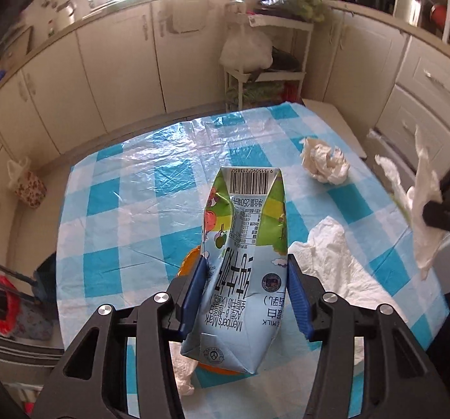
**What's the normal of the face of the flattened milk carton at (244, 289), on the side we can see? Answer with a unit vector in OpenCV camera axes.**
(-0.12, -0.53, -0.84)

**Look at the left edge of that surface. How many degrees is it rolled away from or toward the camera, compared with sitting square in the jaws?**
Away by 3 degrees

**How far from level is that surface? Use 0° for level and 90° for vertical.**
5 degrees

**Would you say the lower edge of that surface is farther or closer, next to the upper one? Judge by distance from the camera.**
Closer

